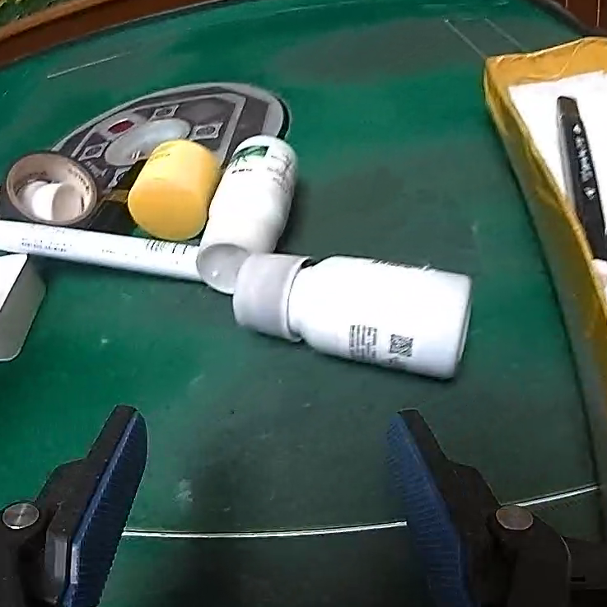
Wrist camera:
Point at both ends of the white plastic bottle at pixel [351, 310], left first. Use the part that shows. [234, 289] and [467, 330]
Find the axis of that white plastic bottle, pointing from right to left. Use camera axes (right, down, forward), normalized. (-0.88, -0.16, 0.45)
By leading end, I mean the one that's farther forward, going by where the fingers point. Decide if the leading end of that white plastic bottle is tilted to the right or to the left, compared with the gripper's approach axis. left
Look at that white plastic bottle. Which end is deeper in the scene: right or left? left
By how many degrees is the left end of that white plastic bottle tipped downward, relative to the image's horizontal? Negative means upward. -10
